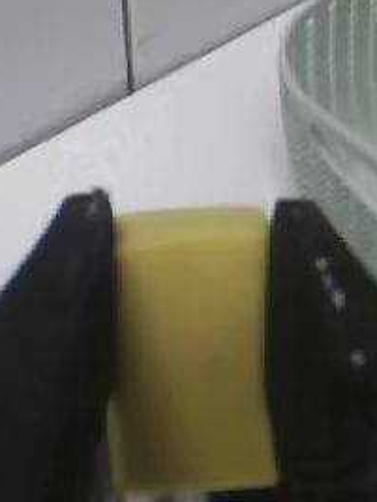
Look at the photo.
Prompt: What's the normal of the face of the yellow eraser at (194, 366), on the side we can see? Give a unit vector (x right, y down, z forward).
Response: [0.12, 0.24, -0.96]

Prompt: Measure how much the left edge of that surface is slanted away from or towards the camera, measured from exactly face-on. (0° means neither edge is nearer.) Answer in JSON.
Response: {"direction": "towards", "degrees": 7}

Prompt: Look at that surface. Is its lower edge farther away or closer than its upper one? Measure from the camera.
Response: Farther away

